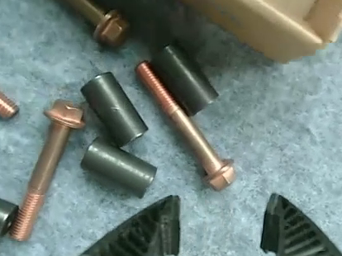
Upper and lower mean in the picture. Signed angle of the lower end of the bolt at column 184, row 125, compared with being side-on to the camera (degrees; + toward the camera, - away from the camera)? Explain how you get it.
Ends: lower column 228, row 185; upper column 139, row 64
Axis, upper to lower (right, down, forward): x=0.59, y=0.80, z=-0.08
Result: 4
